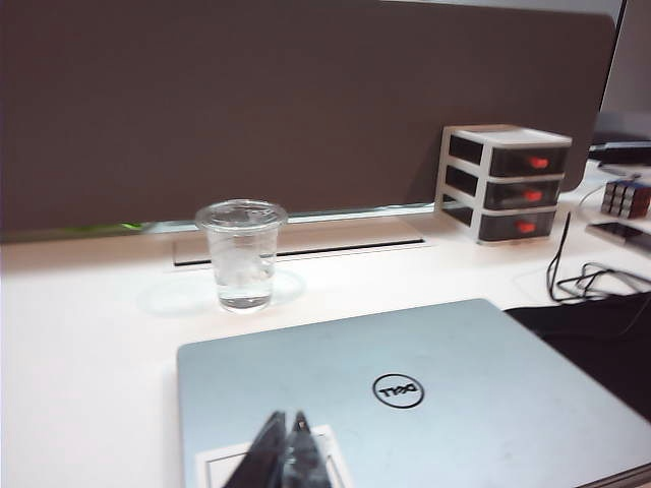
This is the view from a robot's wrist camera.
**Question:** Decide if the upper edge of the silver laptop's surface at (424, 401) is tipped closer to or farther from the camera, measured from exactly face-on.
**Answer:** farther

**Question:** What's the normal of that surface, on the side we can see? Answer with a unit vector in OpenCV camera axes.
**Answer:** x=0.04, y=-0.93, z=-0.37

